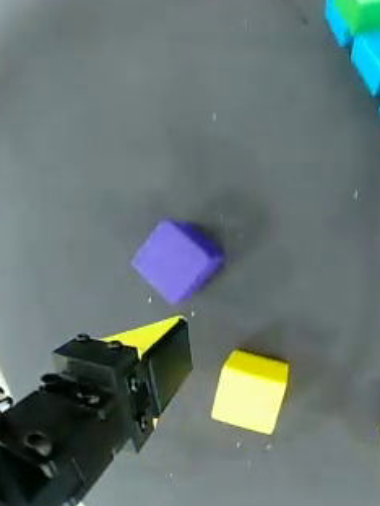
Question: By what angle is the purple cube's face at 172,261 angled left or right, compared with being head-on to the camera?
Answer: left by 22 deg

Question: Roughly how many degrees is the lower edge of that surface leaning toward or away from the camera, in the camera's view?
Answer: away from the camera by 1 deg

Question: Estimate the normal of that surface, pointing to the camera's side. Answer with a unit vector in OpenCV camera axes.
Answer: x=-0.32, y=-0.01, z=-0.95

